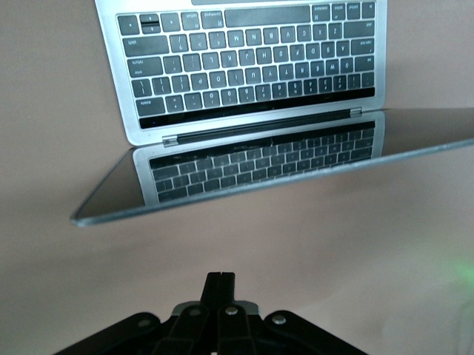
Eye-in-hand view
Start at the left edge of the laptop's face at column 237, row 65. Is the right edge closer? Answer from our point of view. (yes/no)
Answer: No
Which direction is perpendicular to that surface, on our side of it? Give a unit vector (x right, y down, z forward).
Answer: [0.26, 0.25, -0.93]
